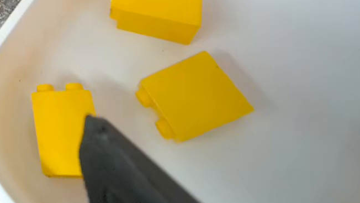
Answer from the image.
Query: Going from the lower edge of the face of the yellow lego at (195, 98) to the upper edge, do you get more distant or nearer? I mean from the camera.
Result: more distant
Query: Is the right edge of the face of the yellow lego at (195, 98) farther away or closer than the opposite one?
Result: farther away
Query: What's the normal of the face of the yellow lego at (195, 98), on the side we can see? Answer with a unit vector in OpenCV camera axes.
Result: [0.19, -0.19, -0.96]
